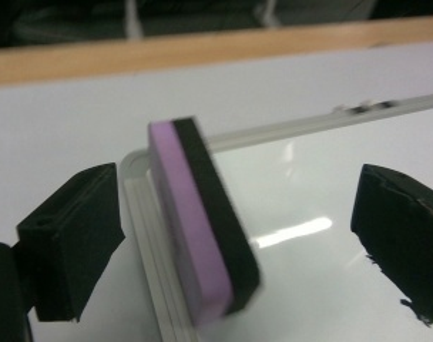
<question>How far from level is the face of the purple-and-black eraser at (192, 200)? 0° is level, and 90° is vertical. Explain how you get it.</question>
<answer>Normal (right, down, forward): [0.10, -0.61, -0.79]
Up: [0.09, -0.66, -0.75]
Result: 4°.</answer>
